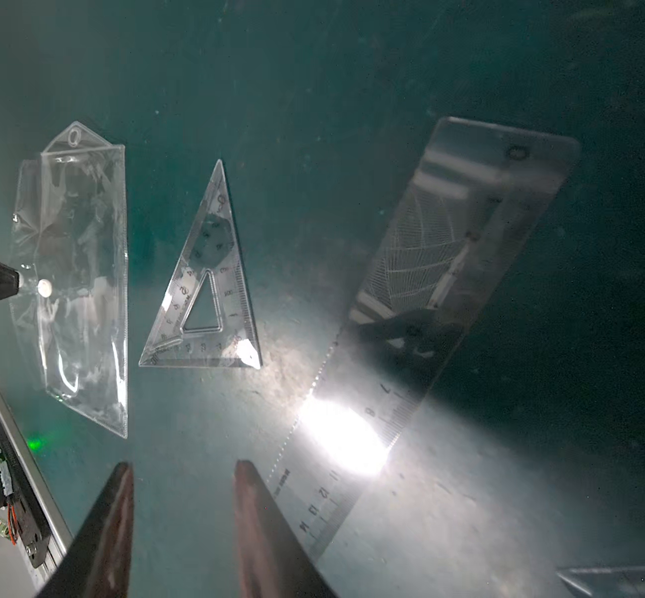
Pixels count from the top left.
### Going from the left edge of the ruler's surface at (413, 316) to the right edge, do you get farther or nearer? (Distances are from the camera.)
nearer

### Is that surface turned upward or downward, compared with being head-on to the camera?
down

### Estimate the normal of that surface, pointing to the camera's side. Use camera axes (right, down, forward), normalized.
[-0.35, 0.14, -0.93]

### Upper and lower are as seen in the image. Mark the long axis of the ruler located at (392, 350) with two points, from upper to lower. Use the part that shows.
(515, 127) and (288, 538)

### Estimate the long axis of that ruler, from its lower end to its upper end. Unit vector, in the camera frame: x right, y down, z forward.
[0.38, -0.88, -0.27]

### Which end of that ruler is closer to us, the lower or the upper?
upper

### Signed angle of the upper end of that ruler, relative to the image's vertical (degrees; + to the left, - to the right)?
-29

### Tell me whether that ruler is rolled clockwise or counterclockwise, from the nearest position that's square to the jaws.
CW

